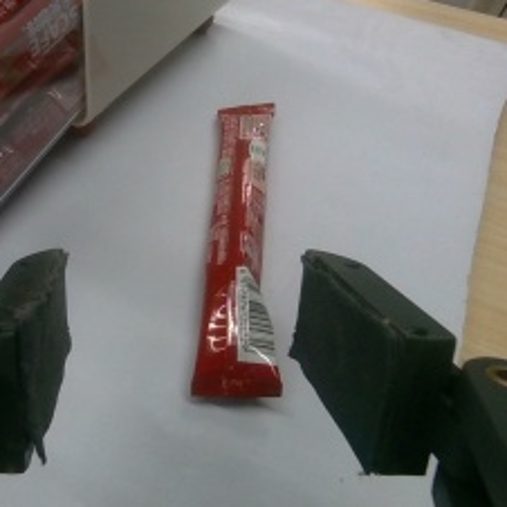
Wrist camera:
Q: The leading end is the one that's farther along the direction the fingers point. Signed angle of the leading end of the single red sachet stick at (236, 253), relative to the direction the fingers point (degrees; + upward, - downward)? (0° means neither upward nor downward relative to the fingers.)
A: 33
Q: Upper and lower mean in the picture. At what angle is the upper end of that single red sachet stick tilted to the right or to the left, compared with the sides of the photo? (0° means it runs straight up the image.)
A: 2° to the right
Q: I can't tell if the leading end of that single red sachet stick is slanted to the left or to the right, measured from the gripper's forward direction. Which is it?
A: to the right
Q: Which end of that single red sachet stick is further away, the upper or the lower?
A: the upper end
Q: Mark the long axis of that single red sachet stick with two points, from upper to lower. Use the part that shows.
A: (241, 105) and (231, 400)
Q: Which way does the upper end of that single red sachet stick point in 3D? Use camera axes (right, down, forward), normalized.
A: x=0.01, y=-0.77, z=0.64
